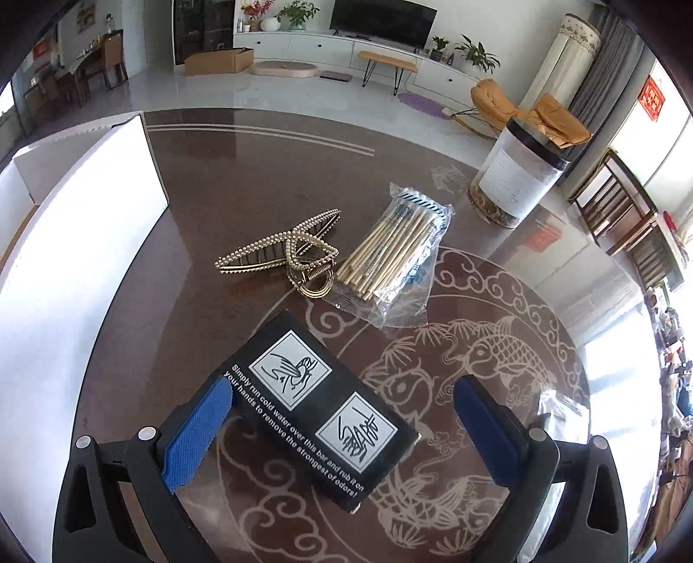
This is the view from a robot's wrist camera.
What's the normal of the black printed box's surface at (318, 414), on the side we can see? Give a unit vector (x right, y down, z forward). x=0.19, y=-0.55, z=-0.81
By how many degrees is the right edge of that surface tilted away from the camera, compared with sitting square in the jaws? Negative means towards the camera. 9
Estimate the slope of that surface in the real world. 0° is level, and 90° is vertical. 3°
